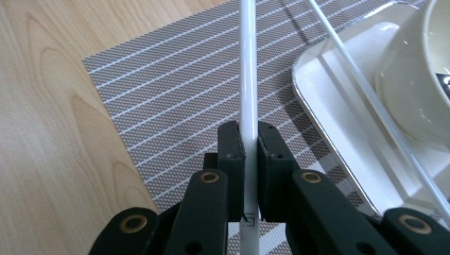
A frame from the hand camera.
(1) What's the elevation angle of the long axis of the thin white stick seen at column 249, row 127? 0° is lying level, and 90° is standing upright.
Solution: 4°.
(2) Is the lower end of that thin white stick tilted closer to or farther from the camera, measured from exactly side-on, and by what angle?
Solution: Closer by 11°.
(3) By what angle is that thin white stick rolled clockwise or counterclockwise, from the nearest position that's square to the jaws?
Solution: CCW by 1°.
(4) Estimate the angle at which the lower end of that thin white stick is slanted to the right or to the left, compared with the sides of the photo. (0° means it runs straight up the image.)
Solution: Right by 1°.
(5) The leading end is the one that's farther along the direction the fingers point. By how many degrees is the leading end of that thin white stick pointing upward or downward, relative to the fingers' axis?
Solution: Up by 64°.
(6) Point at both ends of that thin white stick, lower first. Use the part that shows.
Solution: column 252, row 254 and column 246, row 0
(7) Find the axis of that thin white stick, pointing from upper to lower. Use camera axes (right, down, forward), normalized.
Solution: (0.01, 0.99, -0.15)
